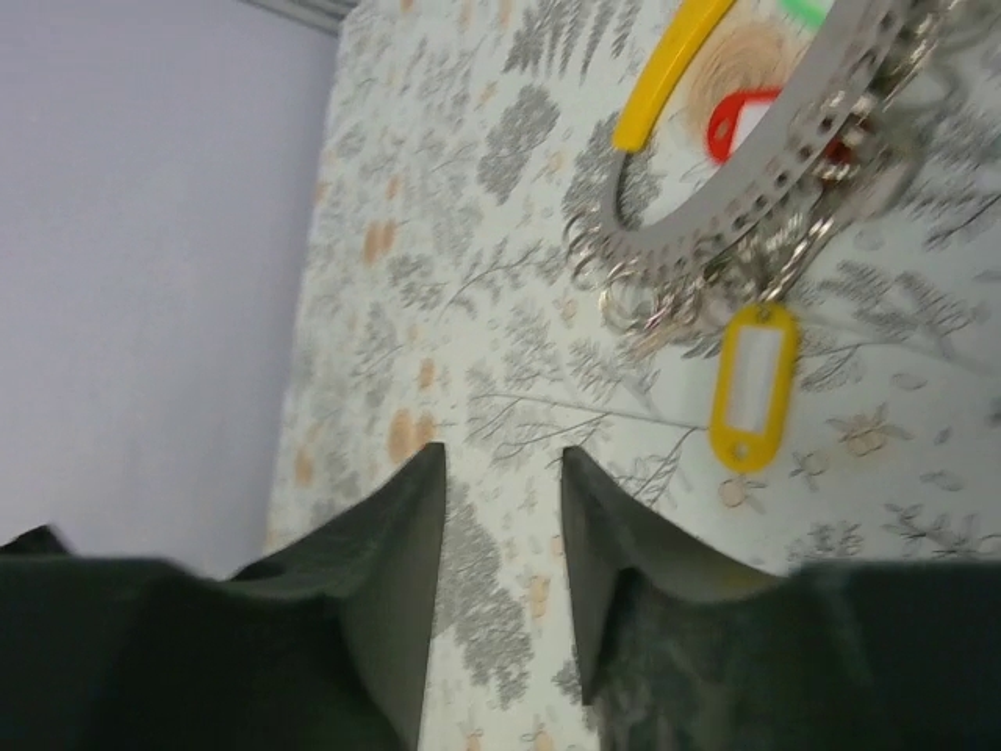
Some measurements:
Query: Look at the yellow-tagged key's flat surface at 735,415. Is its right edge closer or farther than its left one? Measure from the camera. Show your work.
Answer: Normal (right, down, forward): [-0.83, -0.08, -0.55]
Result: Closer.
